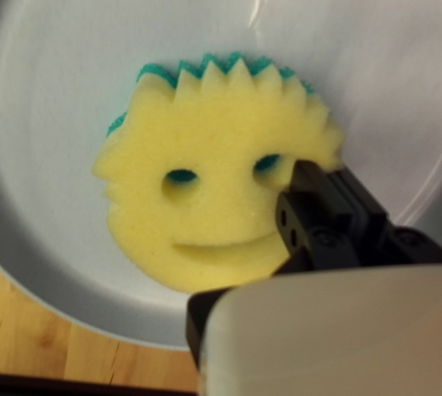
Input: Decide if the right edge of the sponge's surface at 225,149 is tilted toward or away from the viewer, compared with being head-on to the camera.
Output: Away
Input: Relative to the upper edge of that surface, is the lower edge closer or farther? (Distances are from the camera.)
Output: Farther
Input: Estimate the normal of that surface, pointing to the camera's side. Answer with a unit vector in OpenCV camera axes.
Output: [0.12, 0.47, -0.88]
